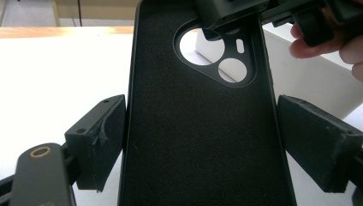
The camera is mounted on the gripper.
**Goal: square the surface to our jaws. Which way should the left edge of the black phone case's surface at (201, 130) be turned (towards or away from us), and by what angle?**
0 deg

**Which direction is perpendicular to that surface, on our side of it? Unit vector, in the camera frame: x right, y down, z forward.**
x=-0.01, y=-0.22, z=-0.98

